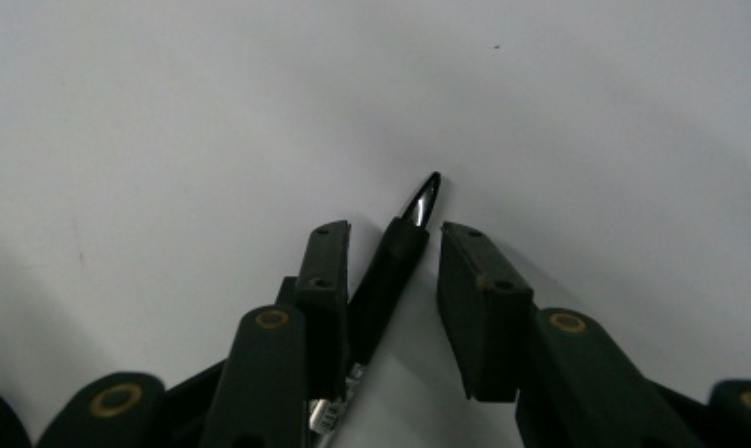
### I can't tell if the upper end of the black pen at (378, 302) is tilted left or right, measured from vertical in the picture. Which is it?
Right.

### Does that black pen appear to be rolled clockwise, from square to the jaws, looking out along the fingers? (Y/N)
Y

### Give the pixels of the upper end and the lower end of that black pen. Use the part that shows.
(431, 170) and (319, 447)

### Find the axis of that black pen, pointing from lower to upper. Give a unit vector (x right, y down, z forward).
[0.38, -0.92, 0.12]

